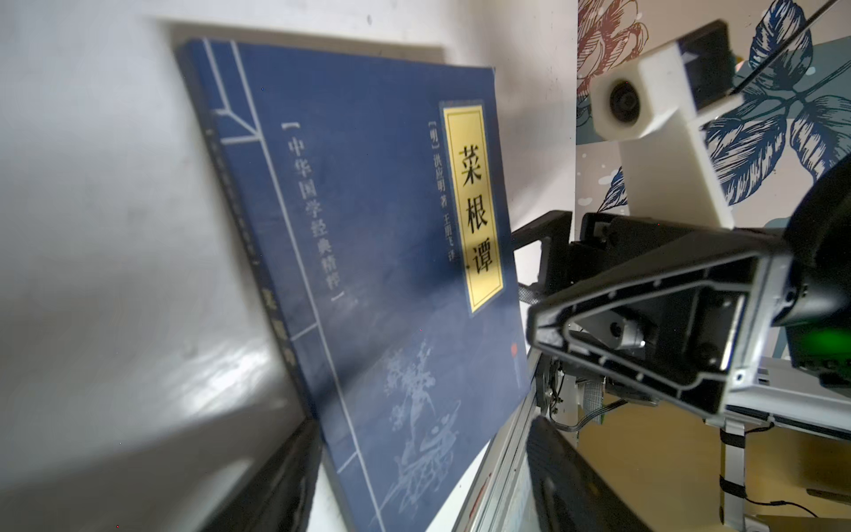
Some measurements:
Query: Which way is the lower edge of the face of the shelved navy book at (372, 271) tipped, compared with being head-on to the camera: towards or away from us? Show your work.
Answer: Normal (right, down, forward): x=0.73, y=0.10, z=-0.67
Result: Away.
